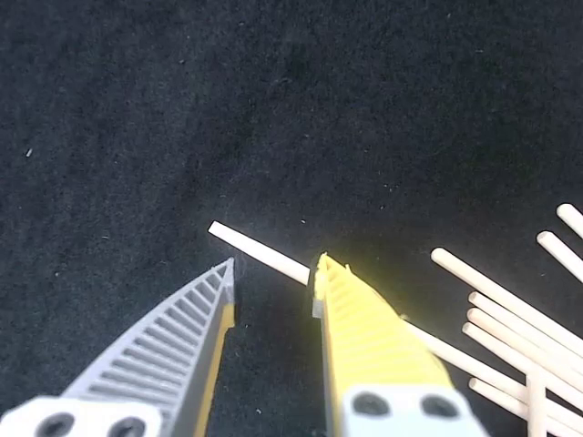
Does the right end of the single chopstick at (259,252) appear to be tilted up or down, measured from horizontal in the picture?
down
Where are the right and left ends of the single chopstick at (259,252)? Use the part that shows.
(309,278) and (209,226)
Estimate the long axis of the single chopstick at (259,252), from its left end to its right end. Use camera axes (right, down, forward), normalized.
[0.89, 0.46, 0.02]
